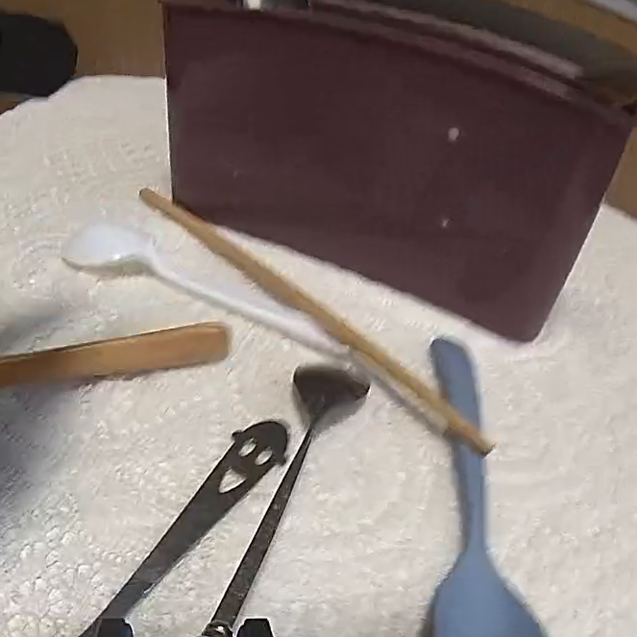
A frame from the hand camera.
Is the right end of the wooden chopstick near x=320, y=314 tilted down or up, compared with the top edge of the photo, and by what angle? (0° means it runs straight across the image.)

Down by 37°

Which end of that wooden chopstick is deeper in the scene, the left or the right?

Left

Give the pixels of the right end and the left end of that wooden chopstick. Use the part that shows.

x=487, y=453 and x=139, y=191

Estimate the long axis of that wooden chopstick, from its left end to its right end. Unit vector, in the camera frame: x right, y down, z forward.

[0.68, 0.51, -0.52]

